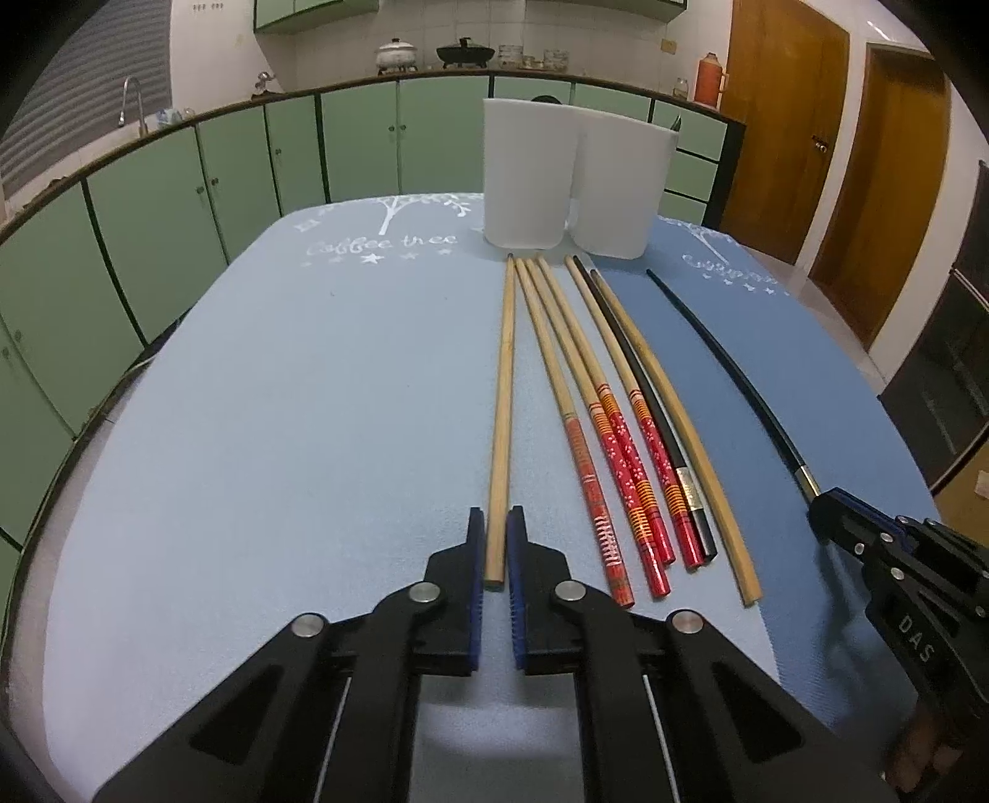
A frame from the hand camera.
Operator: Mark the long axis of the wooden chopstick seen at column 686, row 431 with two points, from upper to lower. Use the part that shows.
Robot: column 592, row 271 and column 755, row 602
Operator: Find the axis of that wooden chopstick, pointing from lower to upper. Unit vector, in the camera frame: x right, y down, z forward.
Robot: x=-0.10, y=-0.72, z=0.69
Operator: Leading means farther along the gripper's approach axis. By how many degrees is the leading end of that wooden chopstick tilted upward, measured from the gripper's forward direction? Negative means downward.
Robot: 34
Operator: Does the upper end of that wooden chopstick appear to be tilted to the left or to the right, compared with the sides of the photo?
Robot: To the left
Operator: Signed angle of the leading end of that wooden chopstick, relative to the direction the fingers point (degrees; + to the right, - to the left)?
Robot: -7
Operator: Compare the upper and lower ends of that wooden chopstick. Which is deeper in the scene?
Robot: The upper end
